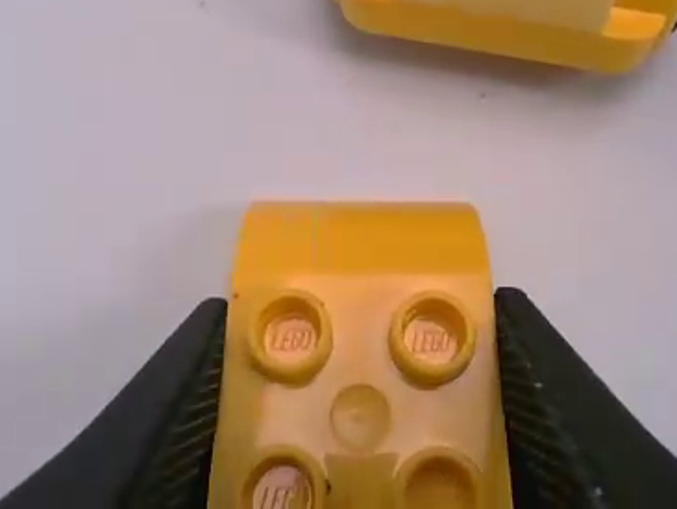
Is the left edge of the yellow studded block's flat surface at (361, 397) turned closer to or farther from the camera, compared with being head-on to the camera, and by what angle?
0 degrees
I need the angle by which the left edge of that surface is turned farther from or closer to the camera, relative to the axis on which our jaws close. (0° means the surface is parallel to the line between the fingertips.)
1 degree closer to the camera
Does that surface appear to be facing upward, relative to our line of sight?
yes
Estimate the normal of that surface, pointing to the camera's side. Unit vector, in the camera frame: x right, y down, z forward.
(-0.02, -0.32, -0.95)
